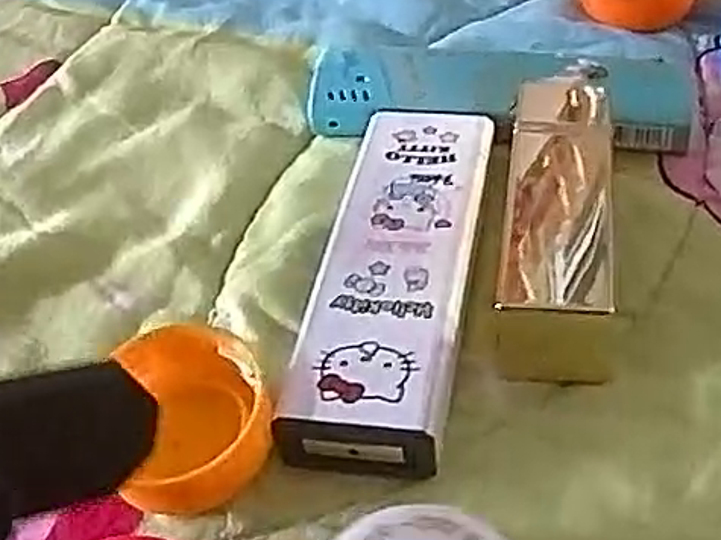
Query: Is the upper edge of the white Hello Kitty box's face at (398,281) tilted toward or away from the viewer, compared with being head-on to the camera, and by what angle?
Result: away by 44°
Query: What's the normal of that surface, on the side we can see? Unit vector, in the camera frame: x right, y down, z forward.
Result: x=-0.12, y=-0.69, z=-0.71
